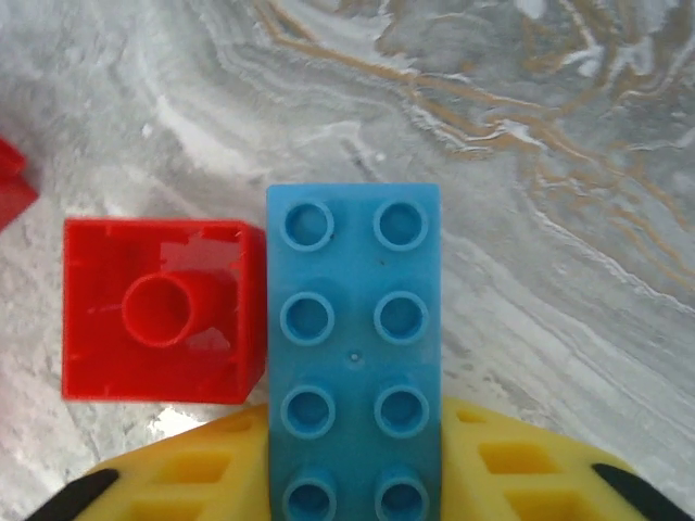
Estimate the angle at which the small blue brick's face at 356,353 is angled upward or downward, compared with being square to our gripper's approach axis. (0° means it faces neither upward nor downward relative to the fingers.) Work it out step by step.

Normal (right, down, forward): (0.03, 0.01, -1.00)
Fingers: (0.00, -0.42, 0.91)
Result: 24 degrees up

